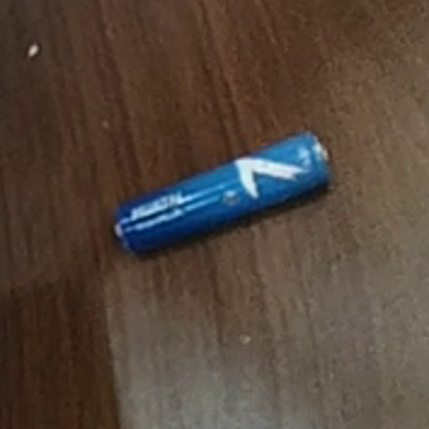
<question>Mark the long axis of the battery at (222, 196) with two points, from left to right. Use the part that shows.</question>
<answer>(117, 234) and (327, 155)</answer>
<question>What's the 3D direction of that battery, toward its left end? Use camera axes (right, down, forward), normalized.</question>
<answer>(-0.94, 0.31, 0.12)</answer>
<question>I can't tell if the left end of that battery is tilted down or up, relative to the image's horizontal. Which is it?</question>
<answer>down</answer>
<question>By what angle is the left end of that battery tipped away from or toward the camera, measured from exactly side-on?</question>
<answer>away by 6°</answer>
